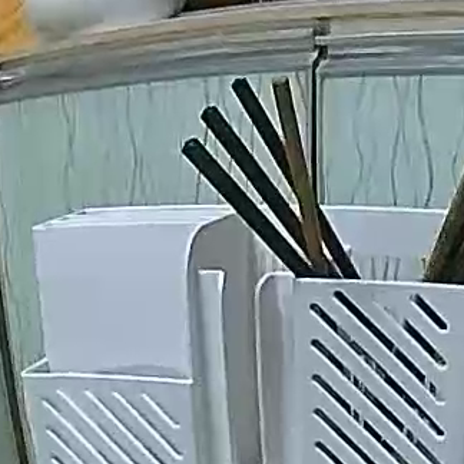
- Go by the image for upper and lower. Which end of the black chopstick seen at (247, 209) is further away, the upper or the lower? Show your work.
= Ends: upper (185, 142); lower (309, 277)
Axis, lower to upper (right, down, forward): (-0.65, -0.69, -0.33)
Result: Lower
